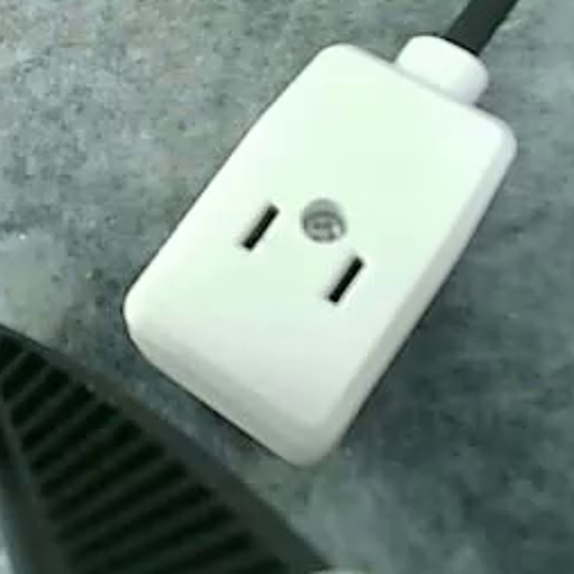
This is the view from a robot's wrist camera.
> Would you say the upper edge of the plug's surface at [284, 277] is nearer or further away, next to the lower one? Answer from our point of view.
further away
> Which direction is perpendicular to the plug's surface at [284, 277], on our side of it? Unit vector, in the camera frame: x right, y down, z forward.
x=0.03, y=-0.19, z=-0.98
